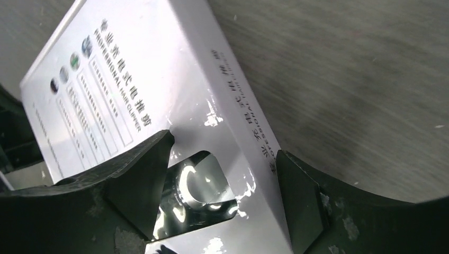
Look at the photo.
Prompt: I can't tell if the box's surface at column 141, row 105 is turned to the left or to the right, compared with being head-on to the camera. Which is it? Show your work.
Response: Normal (right, down, forward): [-0.47, 0.11, -0.88]
Result: left

